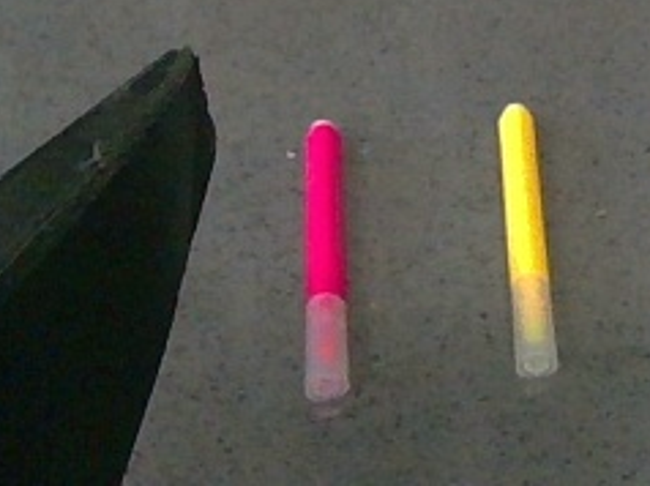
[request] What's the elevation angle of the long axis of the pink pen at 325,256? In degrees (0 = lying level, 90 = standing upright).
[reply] 2 deg
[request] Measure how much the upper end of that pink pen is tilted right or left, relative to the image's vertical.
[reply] 1 deg left
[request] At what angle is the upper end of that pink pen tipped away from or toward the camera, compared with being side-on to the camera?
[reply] 41 deg away
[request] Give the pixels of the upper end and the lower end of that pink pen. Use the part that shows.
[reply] 321,121 and 328,401
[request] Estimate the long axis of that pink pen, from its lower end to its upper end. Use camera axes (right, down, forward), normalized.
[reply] (-0.04, -0.76, 0.65)
